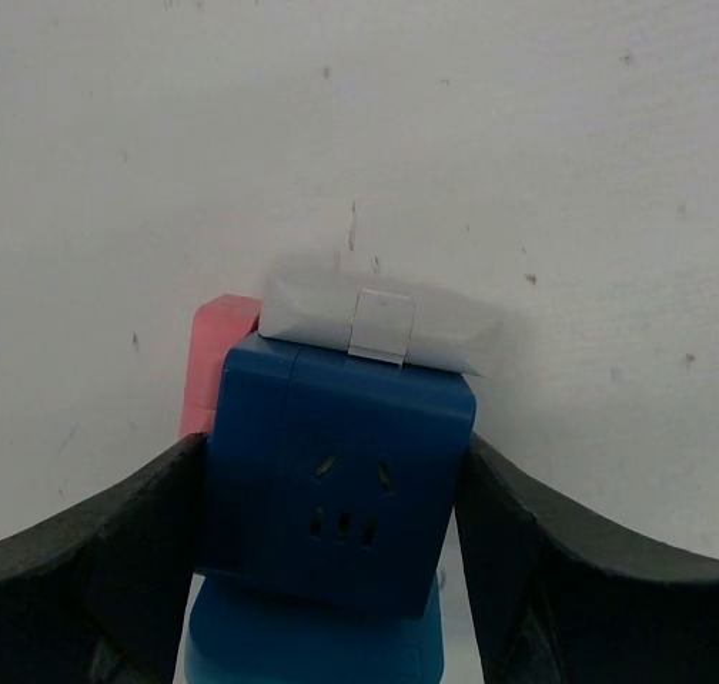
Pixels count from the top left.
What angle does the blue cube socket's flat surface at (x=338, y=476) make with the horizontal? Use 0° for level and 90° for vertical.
13°
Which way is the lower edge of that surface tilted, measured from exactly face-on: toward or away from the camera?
away
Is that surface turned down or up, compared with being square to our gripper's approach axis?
up
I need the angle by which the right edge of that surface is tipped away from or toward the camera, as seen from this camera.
4° toward
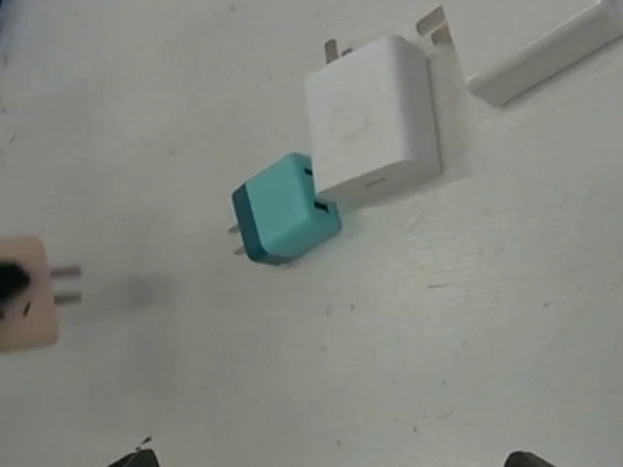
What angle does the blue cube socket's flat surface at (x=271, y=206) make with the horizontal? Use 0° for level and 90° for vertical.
3°
